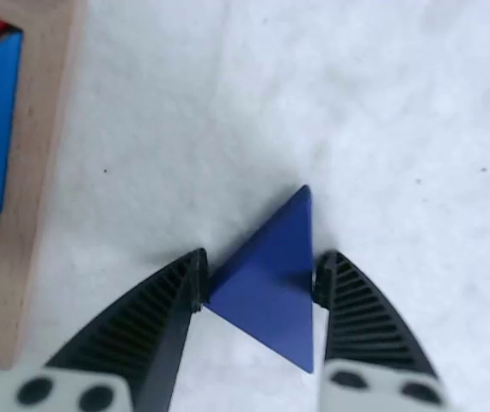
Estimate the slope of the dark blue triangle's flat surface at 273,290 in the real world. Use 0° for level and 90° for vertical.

1 degree

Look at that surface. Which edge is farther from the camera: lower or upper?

Lower

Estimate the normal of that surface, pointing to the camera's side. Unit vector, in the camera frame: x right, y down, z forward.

x=0.03, y=0.48, z=-0.88

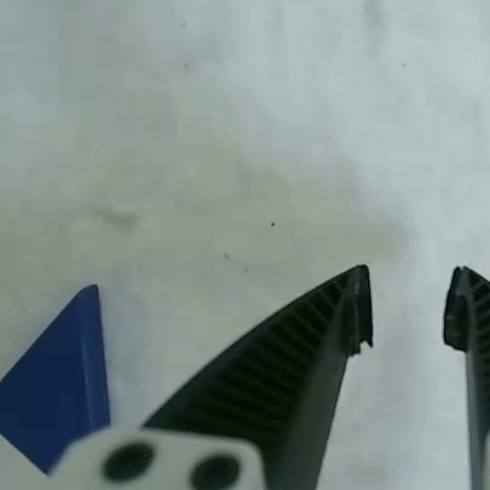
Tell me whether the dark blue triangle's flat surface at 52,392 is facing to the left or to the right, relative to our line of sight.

Left

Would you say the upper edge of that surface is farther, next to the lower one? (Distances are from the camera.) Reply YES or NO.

NO

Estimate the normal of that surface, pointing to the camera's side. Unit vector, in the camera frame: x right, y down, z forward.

x=-0.28, y=0.14, z=-0.95

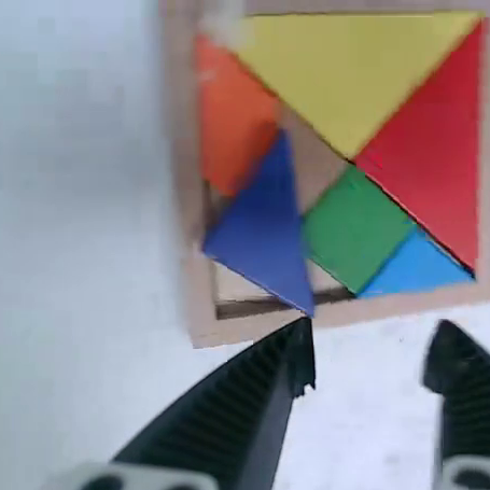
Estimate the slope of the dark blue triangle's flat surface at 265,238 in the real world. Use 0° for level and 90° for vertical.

2 degrees

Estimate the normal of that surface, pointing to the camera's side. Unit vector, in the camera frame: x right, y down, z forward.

x=-0.03, y=0.18, z=-0.98

